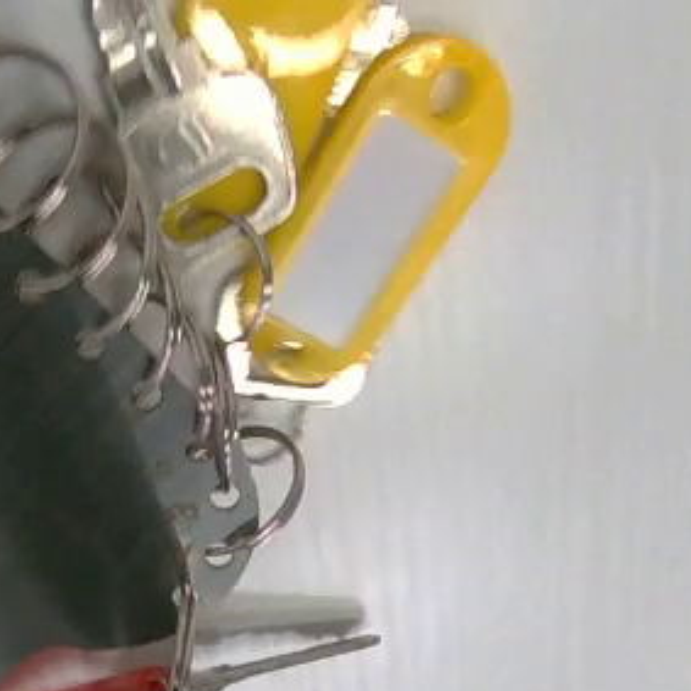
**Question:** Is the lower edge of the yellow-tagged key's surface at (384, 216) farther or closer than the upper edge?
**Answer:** Farther.

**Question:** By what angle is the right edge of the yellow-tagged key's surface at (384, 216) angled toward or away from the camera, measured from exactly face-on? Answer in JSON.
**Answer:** {"direction": "away", "degrees": 23}

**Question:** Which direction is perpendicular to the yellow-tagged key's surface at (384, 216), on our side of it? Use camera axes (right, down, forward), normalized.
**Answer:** (0.34, 0.42, -0.84)

